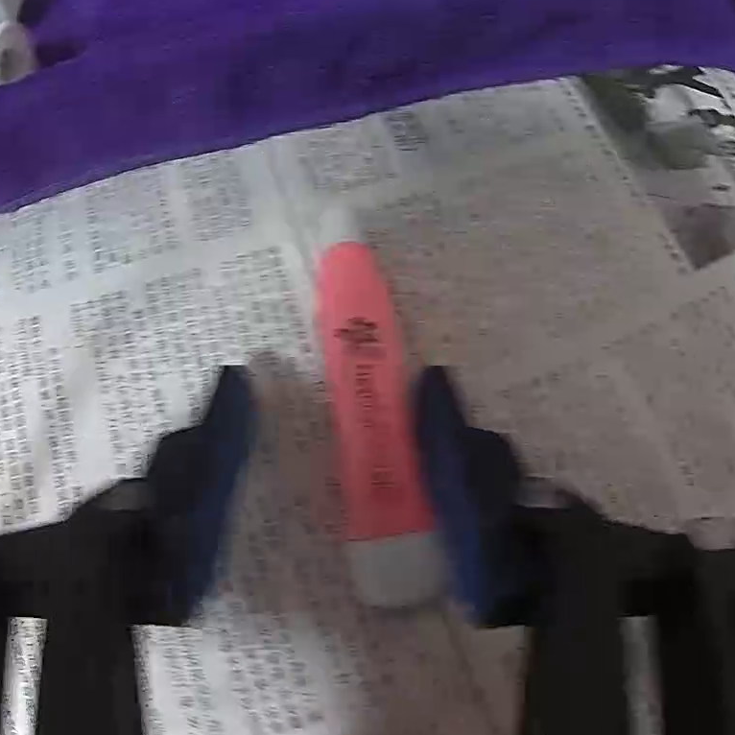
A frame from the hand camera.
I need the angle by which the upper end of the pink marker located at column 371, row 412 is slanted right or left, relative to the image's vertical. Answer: 9 degrees left
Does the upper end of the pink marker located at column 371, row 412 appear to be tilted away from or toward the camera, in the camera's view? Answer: away
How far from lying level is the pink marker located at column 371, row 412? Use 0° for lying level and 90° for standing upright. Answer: 2 degrees
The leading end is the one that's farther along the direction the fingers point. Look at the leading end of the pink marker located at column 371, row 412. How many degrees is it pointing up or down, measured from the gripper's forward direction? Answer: 45 degrees up
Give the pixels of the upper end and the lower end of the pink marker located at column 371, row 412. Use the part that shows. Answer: column 341, row 215 and column 401, row 607
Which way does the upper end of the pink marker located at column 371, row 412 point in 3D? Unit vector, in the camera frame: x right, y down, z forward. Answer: (-0.15, -0.95, 0.28)
